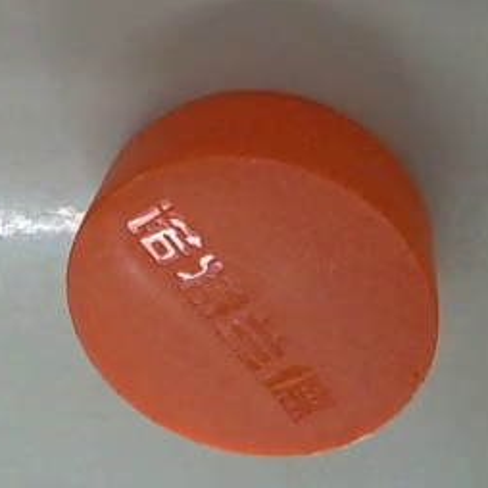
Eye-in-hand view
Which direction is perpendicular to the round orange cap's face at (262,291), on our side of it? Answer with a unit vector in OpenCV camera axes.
(-0.13, 0.57, -0.81)
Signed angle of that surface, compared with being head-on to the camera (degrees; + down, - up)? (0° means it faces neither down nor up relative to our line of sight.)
39
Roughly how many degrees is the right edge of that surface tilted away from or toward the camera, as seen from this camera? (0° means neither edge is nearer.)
Toward by 8°.
